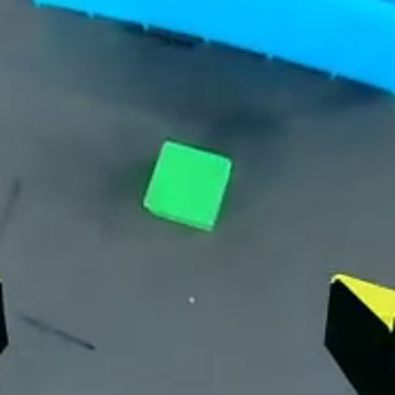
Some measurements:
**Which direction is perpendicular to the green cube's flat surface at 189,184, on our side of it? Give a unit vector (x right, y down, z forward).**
x=-0.02, y=-0.11, z=-0.99

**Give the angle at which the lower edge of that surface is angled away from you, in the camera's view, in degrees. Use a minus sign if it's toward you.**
-8

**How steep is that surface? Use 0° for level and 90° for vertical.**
3°

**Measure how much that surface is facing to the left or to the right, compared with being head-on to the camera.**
left by 2°

